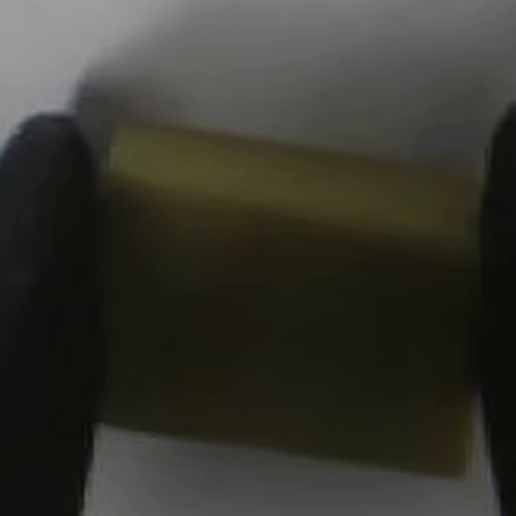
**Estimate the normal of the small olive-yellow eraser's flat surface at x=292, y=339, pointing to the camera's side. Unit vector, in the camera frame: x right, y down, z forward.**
(-0.06, 0.37, -0.93)

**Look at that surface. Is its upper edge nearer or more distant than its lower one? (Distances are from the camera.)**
Nearer

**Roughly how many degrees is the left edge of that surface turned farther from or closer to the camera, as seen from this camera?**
Farther by 2°

